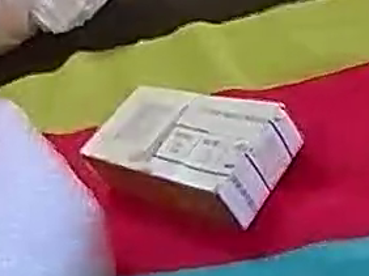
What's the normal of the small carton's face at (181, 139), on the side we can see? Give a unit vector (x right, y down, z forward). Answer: x=-0.50, y=-0.66, z=-0.56
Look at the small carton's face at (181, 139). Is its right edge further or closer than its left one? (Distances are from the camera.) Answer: closer
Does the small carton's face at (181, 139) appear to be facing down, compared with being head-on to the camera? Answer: no
